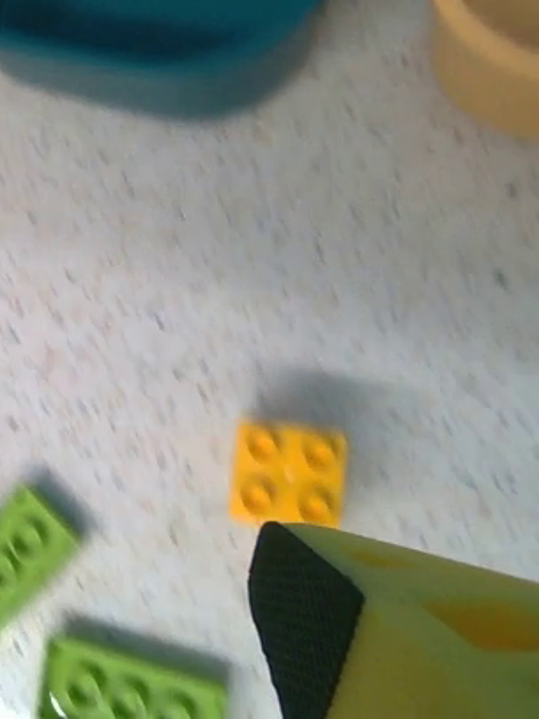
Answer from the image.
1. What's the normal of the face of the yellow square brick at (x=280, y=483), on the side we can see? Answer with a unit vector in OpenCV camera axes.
x=-0.04, y=-0.15, z=-0.99
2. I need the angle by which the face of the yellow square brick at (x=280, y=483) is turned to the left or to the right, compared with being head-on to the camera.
To the left by 2°
